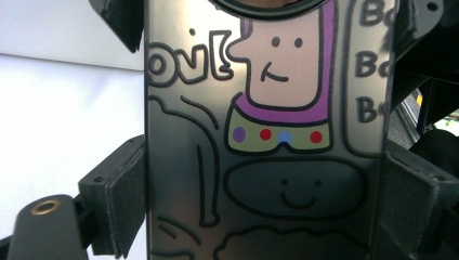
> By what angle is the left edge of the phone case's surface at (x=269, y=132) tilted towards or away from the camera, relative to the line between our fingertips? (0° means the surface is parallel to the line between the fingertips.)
4 degrees away
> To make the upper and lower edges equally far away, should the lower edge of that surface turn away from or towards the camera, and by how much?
turn it 8 degrees towards the camera
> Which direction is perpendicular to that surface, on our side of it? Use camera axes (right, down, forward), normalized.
x=-0.07, y=0.12, z=-0.99
